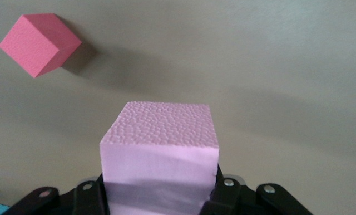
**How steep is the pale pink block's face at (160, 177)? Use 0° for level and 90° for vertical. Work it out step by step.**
Normal (right, down, forward): x=-0.02, y=0.41, z=-0.91
Up: x=-0.10, y=0.44, z=-0.89
Result: 5°

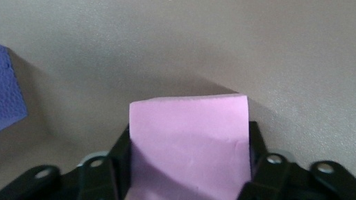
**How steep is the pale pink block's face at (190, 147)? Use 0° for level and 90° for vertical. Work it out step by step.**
Normal (right, down, forward): x=-0.15, y=0.02, z=-0.99
Up: x=-0.20, y=0.04, z=-0.98
Result: 3°

